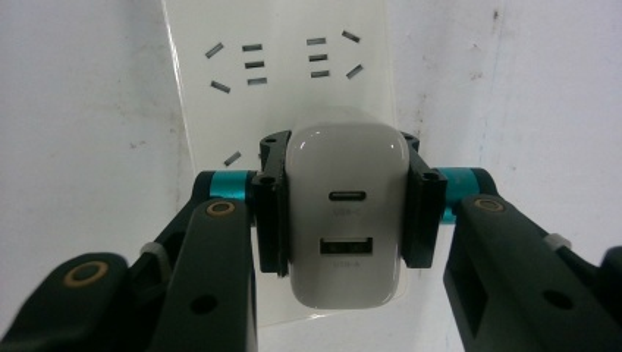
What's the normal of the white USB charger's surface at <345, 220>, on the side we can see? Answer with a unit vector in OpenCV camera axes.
[-0.01, 0.28, -0.96]
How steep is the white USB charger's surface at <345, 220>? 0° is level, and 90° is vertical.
12 deg.
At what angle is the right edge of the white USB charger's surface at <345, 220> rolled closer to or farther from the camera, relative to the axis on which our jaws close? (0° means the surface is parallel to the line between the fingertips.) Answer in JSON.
{"direction": "closer", "degrees": 1}
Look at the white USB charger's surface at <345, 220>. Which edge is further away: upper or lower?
The lower edge.
